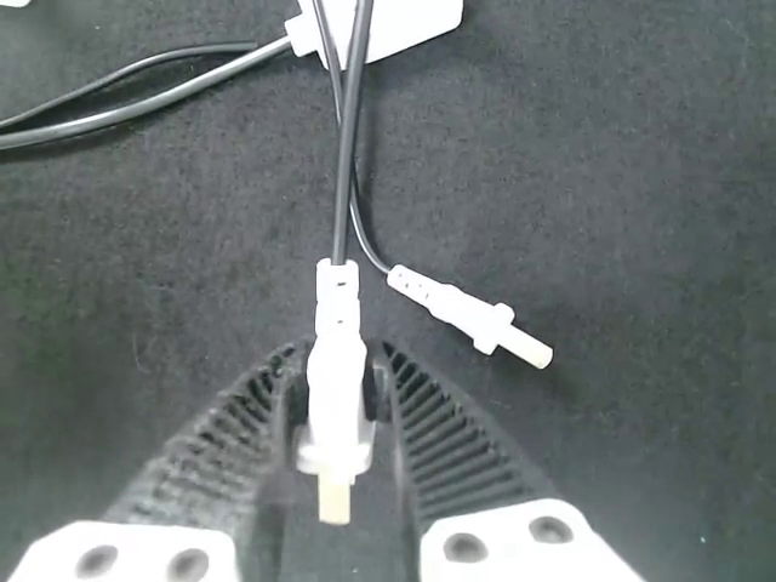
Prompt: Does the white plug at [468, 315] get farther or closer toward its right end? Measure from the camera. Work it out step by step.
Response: Ends: right [551, 360]; left [389, 272]
Axis, left to right (right, down, forward): x=0.78, y=0.44, z=-0.45
Result: Closer

